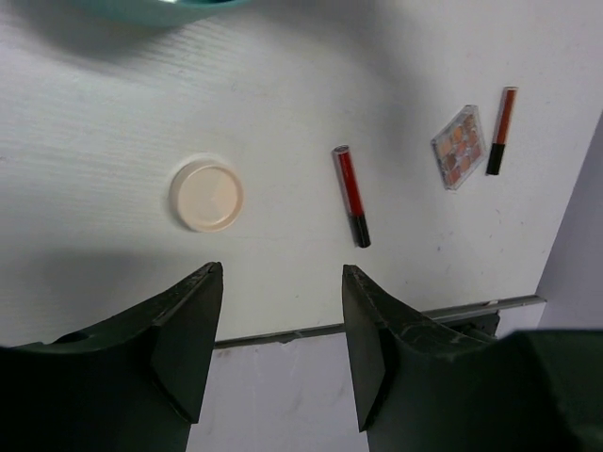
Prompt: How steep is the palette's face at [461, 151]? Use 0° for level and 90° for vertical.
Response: 3°

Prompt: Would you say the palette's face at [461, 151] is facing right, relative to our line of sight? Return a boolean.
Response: True

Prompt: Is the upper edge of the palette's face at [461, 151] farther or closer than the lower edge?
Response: Closer

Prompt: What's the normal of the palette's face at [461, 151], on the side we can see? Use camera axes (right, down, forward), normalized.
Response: (0.54, 0.24, -0.80)

